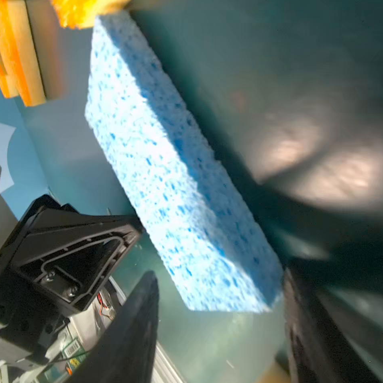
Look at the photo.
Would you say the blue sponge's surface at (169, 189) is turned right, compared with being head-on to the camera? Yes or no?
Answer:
no
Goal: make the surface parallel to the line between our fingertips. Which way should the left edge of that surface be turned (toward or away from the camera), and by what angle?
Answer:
turn it toward the camera by 45 degrees
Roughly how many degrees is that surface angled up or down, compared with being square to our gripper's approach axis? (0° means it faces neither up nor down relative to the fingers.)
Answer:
0 degrees
